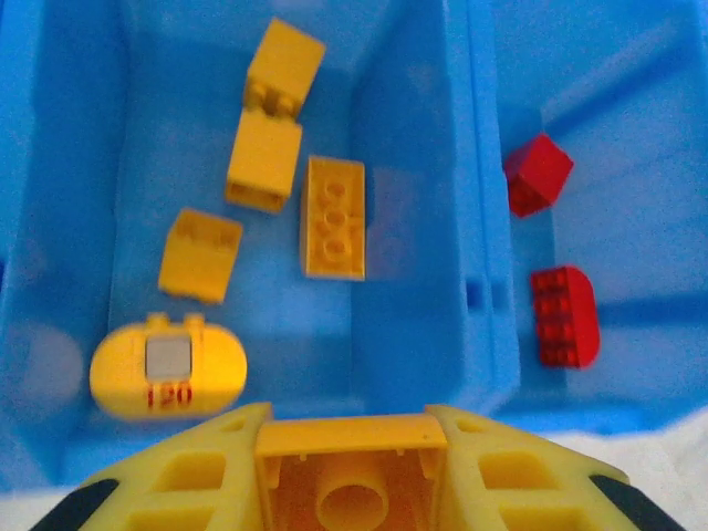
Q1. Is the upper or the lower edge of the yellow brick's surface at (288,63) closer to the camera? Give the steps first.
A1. Normal (right, down, forward): x=0.32, y=-0.15, z=-0.93
Result: Lower

